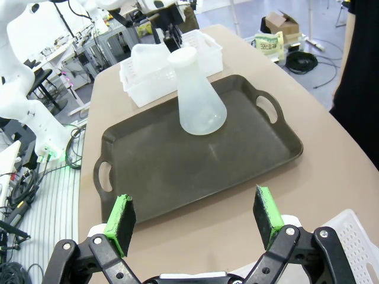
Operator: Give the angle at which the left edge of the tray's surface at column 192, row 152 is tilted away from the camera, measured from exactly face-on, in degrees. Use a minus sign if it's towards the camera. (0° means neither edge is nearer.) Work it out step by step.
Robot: Normal (right, down, forward): [-0.29, -0.61, -0.74]
Result: 20
